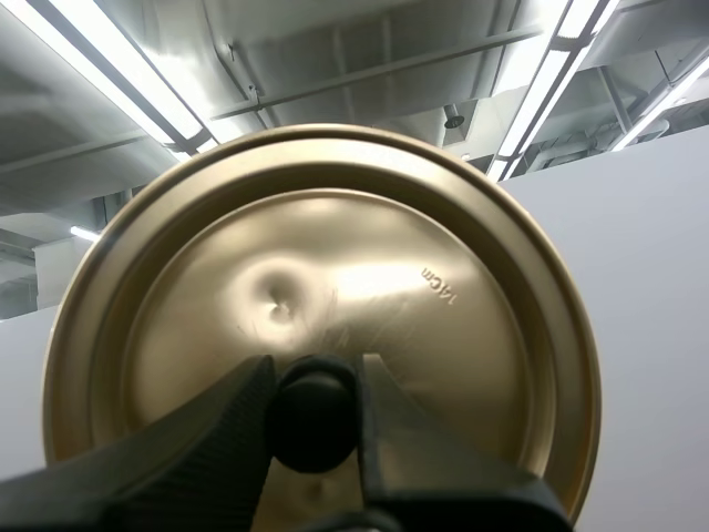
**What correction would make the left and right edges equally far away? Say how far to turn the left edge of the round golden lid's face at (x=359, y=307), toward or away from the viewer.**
0 degrees

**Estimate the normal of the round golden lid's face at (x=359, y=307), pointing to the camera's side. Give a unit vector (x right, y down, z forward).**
[-0.01, -0.13, -0.99]

